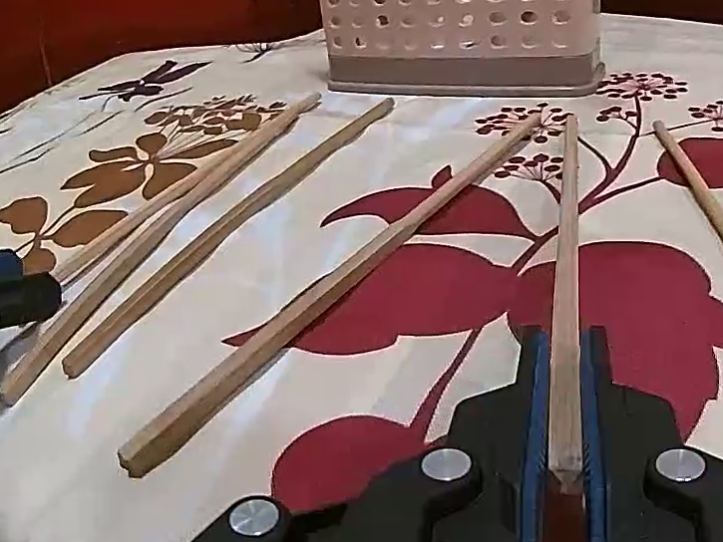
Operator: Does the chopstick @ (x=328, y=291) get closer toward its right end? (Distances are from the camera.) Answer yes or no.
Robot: no
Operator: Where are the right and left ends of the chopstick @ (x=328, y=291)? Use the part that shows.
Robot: (x=543, y=116) and (x=126, y=470)
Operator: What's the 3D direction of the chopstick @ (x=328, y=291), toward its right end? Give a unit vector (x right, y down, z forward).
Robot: (0.64, -0.53, 0.56)
